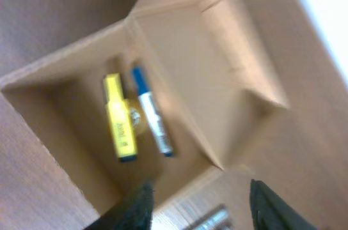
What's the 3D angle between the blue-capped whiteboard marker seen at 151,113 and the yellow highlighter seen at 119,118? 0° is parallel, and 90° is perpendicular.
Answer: 11 deg
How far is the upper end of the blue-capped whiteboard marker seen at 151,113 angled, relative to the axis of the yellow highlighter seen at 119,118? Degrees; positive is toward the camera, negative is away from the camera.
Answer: -1
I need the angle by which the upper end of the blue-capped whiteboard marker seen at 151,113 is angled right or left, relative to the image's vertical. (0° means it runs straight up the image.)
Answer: 21 deg left
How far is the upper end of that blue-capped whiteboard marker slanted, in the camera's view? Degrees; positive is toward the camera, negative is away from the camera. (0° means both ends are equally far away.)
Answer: 5
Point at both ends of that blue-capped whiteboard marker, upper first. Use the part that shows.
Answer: 134,67 and 168,157
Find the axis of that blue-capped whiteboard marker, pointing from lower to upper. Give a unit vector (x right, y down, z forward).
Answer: x=-0.33, y=-0.93, z=-0.12
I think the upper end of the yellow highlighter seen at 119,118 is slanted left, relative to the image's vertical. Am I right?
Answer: Yes
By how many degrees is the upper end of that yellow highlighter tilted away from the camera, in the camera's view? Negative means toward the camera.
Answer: -6
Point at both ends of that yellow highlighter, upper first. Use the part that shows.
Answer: 111,74 and 128,161
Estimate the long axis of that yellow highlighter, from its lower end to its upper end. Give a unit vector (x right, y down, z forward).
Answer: x=-0.15, y=-0.98, z=-0.12
